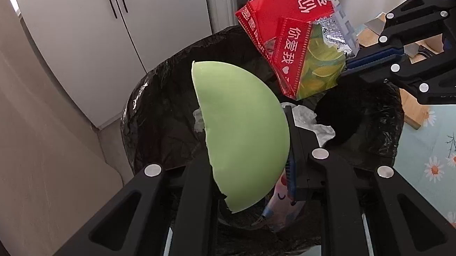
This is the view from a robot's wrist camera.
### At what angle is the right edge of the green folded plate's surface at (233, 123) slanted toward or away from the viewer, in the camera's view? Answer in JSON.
{"direction": "toward", "degrees": 4}

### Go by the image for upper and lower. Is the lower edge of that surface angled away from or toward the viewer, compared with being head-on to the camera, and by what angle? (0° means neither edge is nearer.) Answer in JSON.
{"direction": "toward", "degrees": 14}

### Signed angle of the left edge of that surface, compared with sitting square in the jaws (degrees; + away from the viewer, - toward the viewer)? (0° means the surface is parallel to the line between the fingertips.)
-4

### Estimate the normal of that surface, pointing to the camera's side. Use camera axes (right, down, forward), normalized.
(-0.09, -0.22, -0.97)

